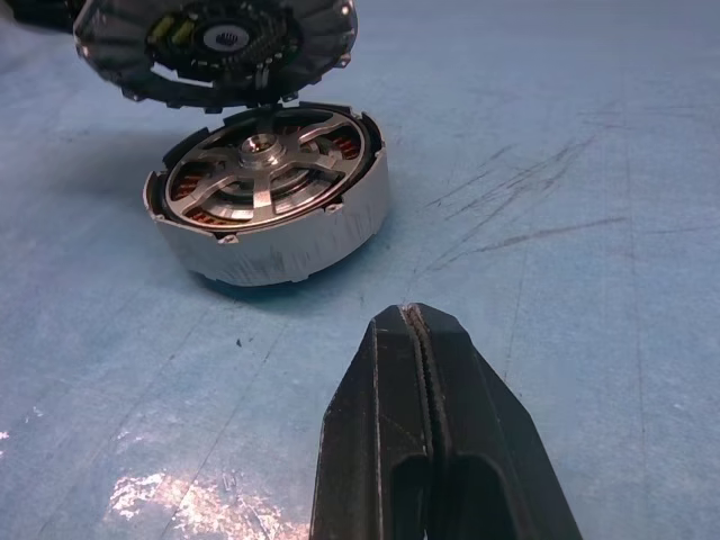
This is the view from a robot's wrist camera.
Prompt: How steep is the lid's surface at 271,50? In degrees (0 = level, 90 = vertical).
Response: 58°

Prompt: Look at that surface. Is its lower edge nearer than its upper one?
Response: no

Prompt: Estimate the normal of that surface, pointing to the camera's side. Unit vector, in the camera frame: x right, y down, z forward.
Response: (0.03, 0.97, -0.22)

